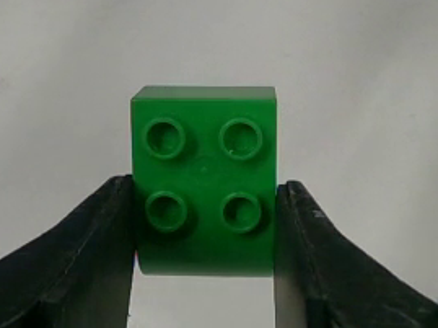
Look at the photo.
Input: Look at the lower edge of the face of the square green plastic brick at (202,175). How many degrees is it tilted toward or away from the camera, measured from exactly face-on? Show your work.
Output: Normal (right, down, forward): (-0.11, 0.21, -0.97)
Result: 13 degrees away.
